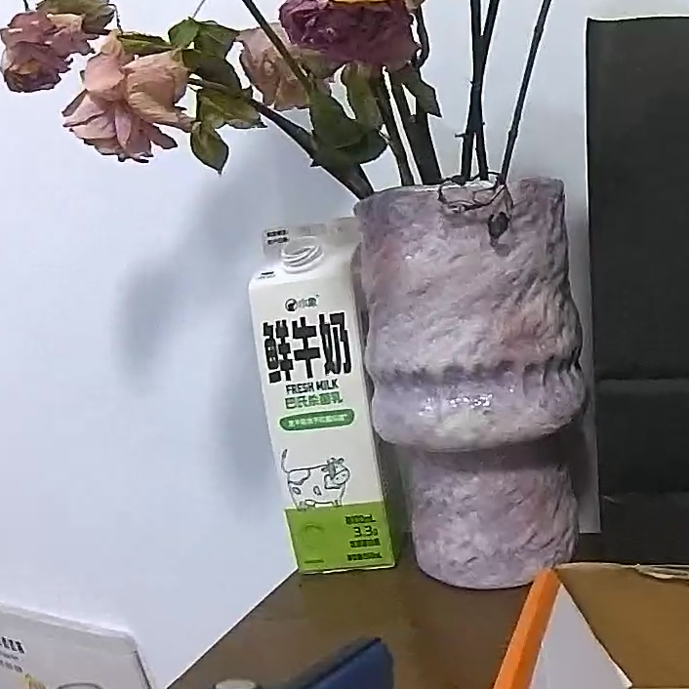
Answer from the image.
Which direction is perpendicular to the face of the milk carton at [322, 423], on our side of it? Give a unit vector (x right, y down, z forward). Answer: [-0.26, 0.12, -0.96]
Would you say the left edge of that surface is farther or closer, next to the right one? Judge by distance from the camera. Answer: Farther.
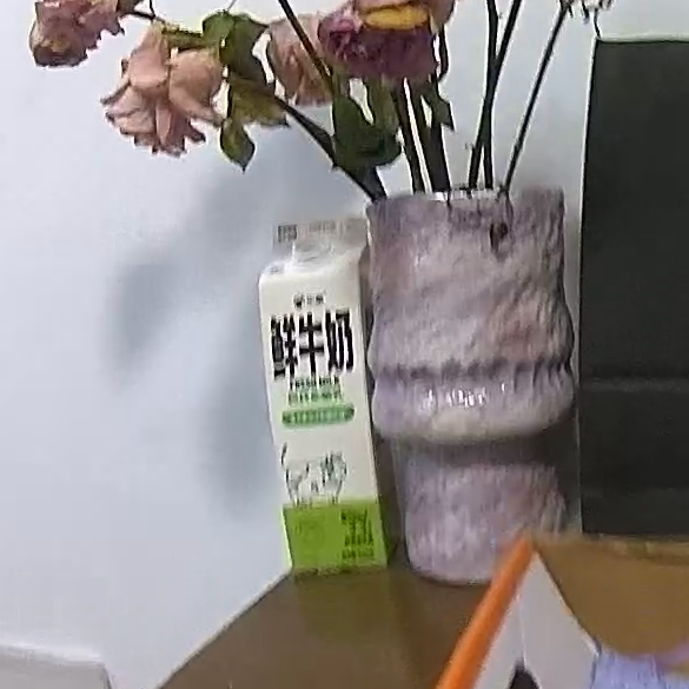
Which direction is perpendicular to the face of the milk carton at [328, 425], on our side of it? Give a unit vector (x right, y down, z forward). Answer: [-0.24, 0.11, -0.96]
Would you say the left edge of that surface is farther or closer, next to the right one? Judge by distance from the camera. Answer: Farther.
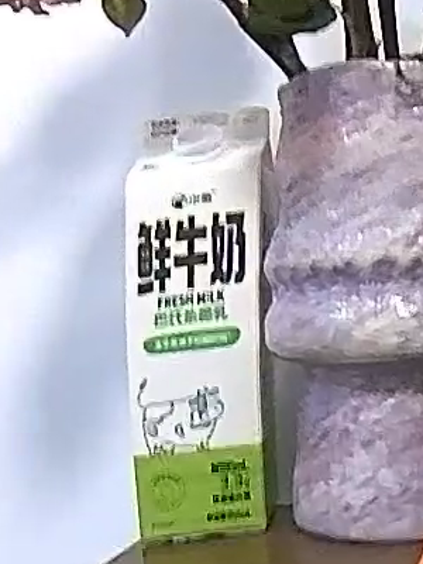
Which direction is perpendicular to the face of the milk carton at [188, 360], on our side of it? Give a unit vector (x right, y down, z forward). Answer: [-0.18, 0.00, -0.98]
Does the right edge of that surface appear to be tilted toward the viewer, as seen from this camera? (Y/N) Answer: Y
